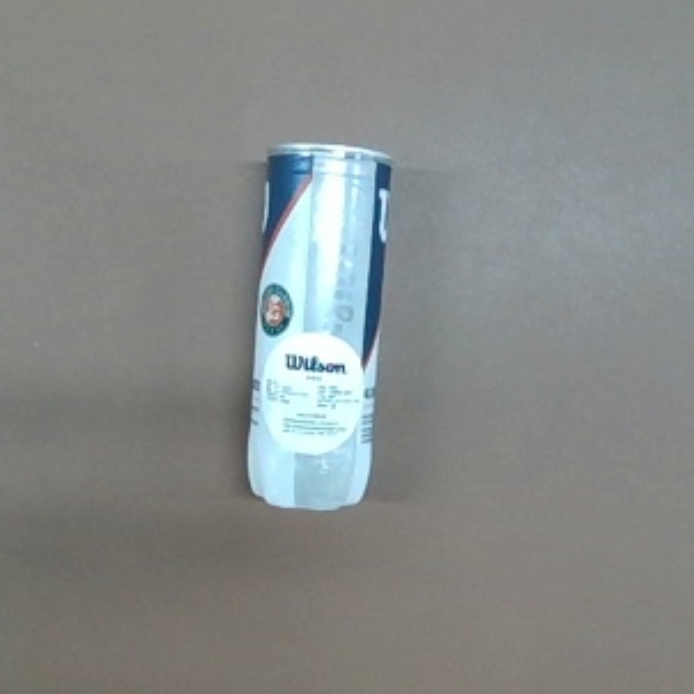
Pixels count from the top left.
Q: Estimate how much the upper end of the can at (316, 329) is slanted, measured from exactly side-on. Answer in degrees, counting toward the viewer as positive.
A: 4
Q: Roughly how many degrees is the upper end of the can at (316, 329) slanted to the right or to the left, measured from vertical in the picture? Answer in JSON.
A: {"direction": "right", "degrees": 3}
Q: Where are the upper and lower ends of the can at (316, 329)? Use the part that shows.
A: (326, 145) and (307, 508)
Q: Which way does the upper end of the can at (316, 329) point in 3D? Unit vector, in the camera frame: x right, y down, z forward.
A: (0.06, -0.99, -0.08)
